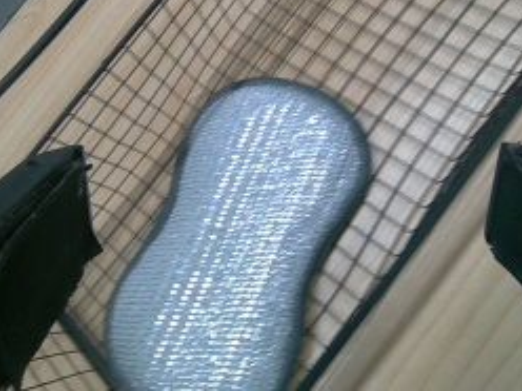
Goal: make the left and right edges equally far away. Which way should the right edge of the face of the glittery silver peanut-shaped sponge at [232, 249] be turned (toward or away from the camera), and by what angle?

Turn it 16 degrees away from the camera.

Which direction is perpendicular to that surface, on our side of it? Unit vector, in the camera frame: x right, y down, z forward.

(-0.21, -0.16, -0.96)

